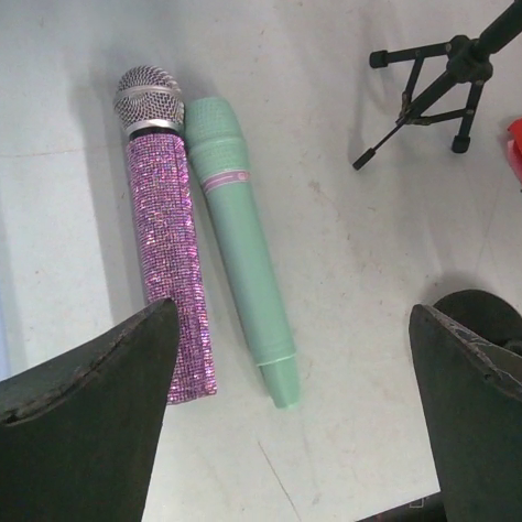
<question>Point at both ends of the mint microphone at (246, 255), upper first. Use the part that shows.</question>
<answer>(203, 98) and (289, 407)</answer>
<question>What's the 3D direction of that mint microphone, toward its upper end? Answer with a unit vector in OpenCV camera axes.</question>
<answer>[-0.27, -0.96, 0.08]</answer>
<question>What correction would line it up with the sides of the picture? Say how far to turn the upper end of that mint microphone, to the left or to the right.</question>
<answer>Turn it to the right by 16°</answer>
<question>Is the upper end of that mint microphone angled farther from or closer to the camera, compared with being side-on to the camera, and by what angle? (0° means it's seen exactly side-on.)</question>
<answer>Farther from the camera by 6°</answer>
